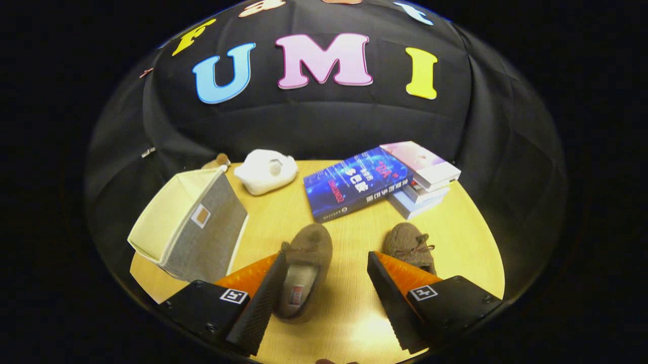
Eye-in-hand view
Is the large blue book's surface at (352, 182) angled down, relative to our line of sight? No
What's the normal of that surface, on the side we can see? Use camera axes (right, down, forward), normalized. (-0.32, -0.70, -0.64)
